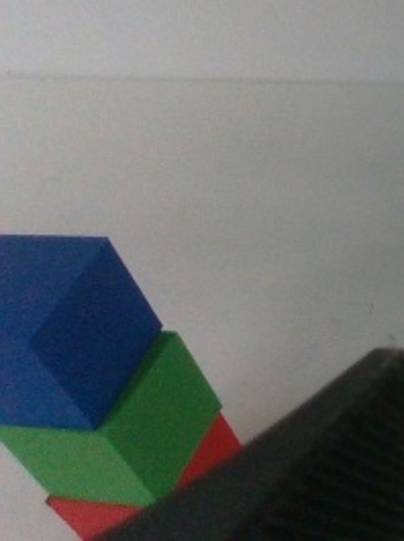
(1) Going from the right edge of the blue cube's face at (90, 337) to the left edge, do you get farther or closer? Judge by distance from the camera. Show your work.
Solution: Normal (right, down, forward): x=0.79, y=0.07, z=-0.61
Result: closer
